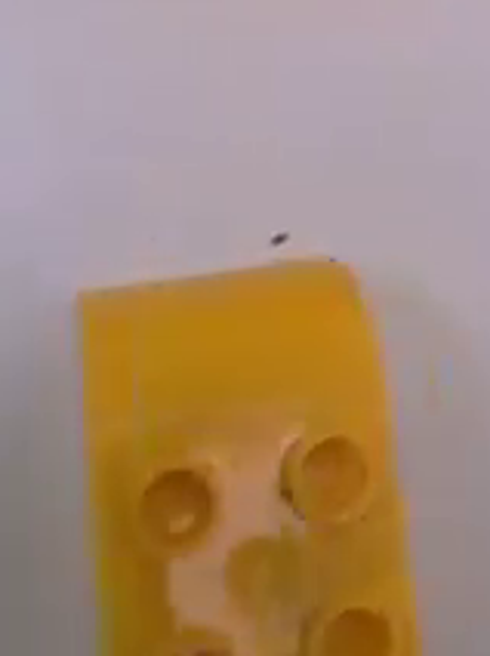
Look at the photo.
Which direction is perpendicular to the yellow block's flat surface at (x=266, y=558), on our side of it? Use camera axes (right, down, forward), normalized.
[0.11, -0.10, -0.99]

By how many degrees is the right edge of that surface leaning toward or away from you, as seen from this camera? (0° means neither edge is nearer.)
7° away from me

